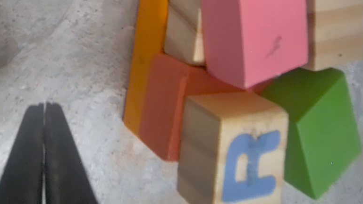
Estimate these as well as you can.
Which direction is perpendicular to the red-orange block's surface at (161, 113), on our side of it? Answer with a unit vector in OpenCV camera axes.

[-0.67, 0.05, -0.74]

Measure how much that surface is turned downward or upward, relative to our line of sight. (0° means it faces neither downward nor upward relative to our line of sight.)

down by 4 degrees

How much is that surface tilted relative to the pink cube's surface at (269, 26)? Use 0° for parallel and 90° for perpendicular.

87 degrees

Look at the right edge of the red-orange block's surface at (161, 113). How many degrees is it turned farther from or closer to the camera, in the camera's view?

closer by 45 degrees

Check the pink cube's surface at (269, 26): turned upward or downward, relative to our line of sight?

down

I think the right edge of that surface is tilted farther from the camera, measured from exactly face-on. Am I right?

yes

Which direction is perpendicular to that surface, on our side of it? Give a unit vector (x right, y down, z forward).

[0.67, 0.36, -0.66]

